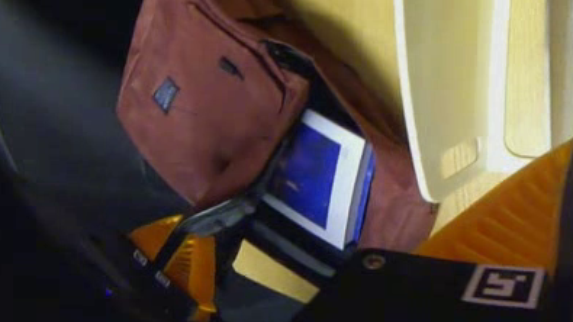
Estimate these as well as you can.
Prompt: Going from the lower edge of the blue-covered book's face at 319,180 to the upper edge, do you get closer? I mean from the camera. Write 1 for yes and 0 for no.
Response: 1

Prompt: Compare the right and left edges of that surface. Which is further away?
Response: Left

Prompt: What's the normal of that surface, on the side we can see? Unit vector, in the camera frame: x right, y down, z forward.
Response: (-0.70, 0.31, -0.65)

